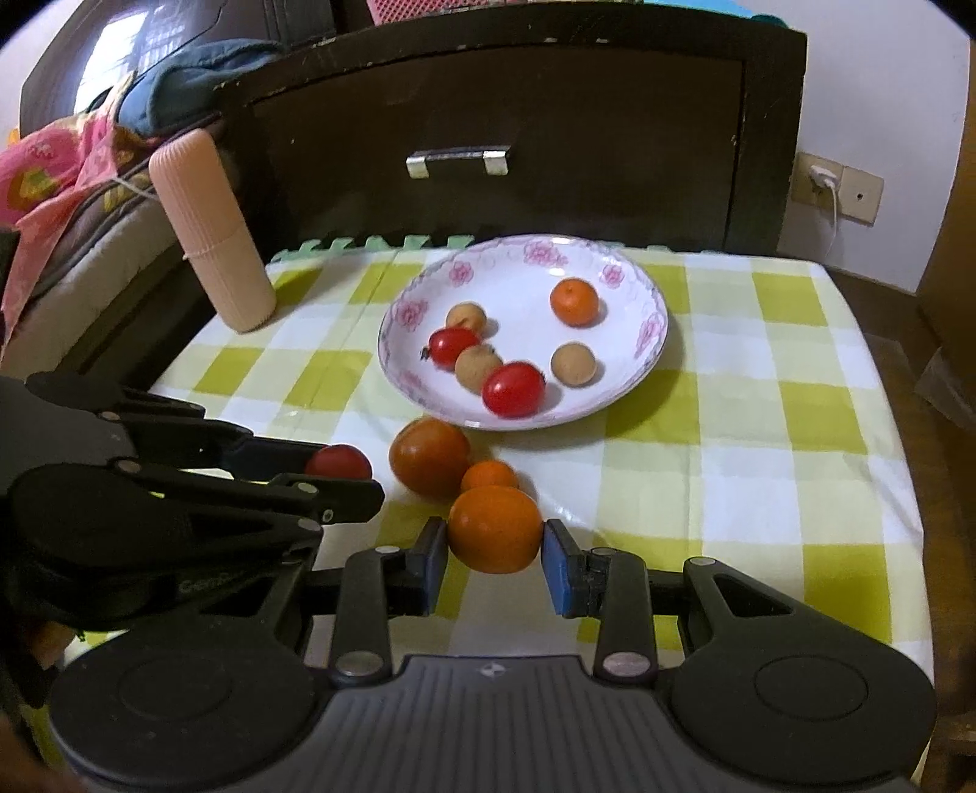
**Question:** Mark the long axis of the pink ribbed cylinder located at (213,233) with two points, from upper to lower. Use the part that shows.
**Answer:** (175,139) and (257,326)

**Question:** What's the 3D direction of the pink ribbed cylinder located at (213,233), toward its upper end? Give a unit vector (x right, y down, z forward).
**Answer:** [-0.10, -0.67, -0.74]

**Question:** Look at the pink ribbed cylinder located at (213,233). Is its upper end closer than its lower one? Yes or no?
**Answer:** yes

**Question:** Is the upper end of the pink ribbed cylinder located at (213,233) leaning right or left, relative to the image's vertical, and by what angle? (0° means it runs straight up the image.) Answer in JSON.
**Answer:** {"direction": "left", "degrees": 24}

